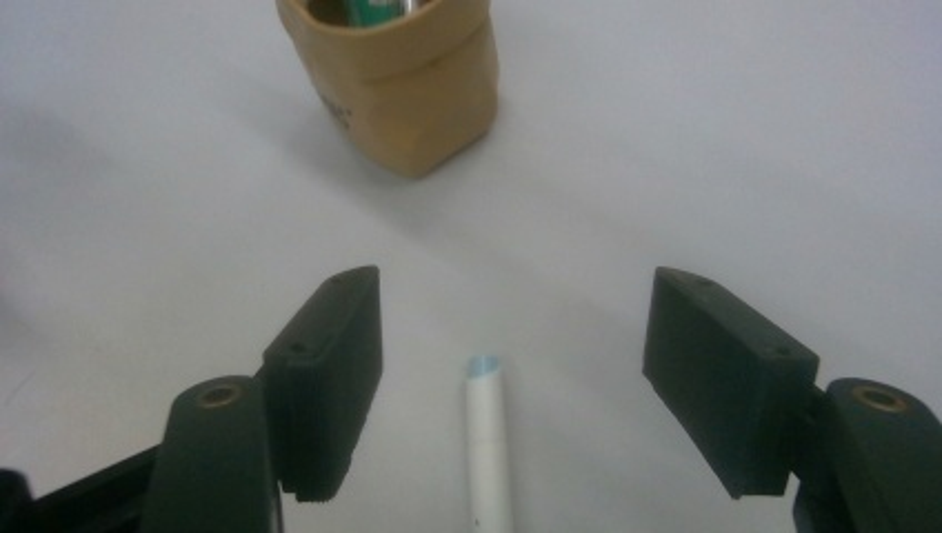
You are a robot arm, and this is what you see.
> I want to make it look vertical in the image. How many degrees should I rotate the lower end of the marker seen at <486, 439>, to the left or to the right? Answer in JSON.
{"turn": "left", "degrees": 3}
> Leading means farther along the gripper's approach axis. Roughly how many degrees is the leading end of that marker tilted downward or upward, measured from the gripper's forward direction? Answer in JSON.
{"direction": "up", "degrees": 47}
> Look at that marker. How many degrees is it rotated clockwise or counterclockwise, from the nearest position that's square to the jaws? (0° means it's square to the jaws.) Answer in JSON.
{"direction": "CCW", "degrees": 4}
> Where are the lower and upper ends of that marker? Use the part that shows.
<492, 532> and <481, 356>
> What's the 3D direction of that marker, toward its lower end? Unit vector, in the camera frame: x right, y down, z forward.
(0.05, 0.91, -0.42)
